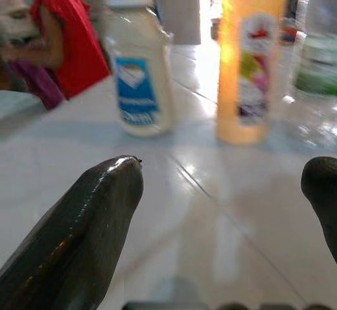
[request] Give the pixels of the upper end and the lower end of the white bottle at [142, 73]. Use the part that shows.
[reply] [127, 1] and [154, 135]
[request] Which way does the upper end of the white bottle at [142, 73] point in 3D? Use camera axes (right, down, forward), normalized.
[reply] (-0.15, -0.85, -0.51)
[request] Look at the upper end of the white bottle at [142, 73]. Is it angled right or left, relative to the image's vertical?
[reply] Left
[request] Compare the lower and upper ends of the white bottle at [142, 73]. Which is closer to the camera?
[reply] Upper
